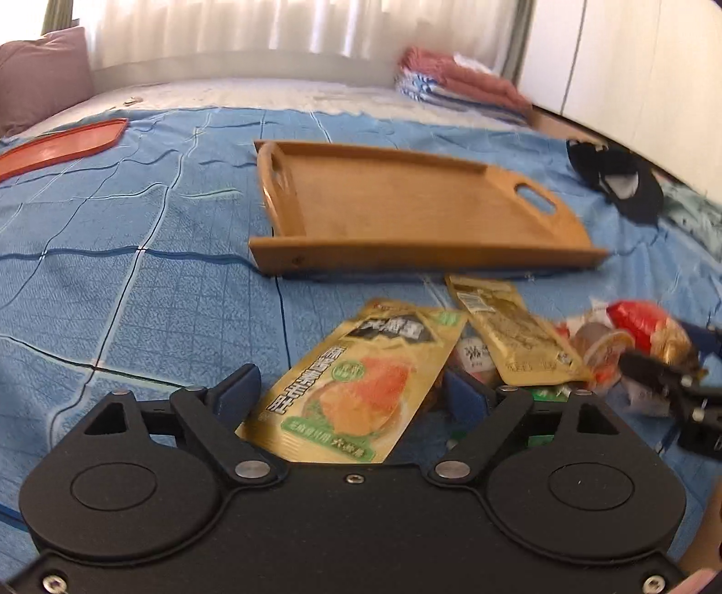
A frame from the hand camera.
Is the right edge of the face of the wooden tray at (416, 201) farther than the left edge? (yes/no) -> yes
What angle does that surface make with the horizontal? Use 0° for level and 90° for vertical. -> 1 deg
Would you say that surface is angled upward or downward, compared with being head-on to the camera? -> up
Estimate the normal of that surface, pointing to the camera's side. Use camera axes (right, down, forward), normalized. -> (0.17, -0.75, -0.64)
